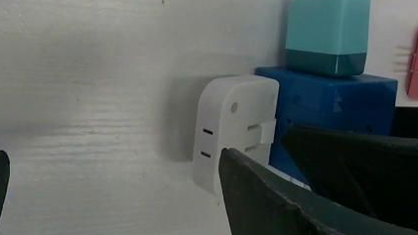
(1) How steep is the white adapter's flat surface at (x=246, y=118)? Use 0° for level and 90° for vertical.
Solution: 11 deg
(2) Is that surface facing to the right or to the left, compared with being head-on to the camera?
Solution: right
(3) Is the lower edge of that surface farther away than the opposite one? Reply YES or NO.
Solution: YES
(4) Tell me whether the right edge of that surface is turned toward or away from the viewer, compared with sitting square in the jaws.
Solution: away
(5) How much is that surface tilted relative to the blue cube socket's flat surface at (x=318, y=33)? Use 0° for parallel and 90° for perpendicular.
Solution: 84 deg
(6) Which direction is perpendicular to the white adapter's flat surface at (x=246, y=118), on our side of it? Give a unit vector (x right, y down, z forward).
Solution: x=0.69, y=0.21, z=-0.69
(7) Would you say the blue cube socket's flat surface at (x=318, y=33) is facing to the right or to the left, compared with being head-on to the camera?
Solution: left
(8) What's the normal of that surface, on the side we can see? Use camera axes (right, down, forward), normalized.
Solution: x=-0.78, y=0.05, z=-0.62
